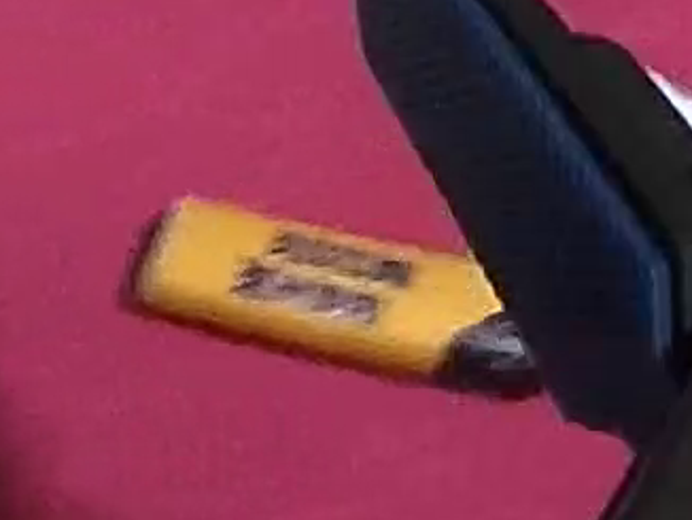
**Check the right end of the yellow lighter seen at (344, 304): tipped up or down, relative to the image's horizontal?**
down

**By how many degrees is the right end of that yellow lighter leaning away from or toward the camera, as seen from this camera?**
away by 3 degrees

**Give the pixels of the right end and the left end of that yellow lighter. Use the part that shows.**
(549, 355) and (140, 241)

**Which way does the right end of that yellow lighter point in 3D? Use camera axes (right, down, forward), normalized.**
x=0.95, y=0.32, z=0.04

